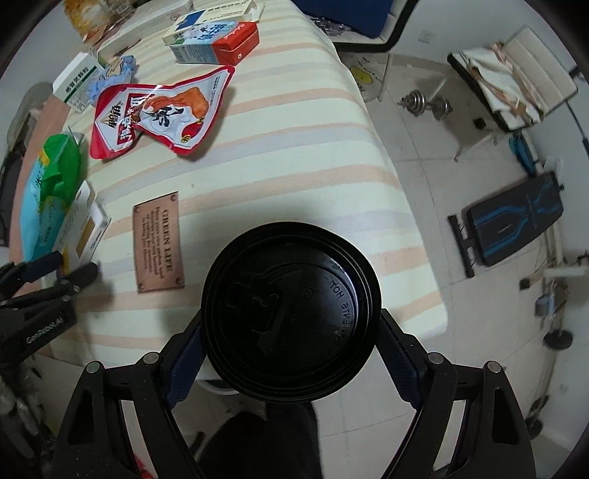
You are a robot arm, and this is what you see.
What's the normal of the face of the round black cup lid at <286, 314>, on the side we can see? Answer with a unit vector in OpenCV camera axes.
(0.00, -0.13, -0.99)
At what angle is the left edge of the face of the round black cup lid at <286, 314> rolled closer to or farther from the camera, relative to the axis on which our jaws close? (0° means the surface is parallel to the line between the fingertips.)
0°
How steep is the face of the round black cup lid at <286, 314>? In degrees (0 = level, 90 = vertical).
2°
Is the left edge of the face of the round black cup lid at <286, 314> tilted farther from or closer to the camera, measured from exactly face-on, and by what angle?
2° farther
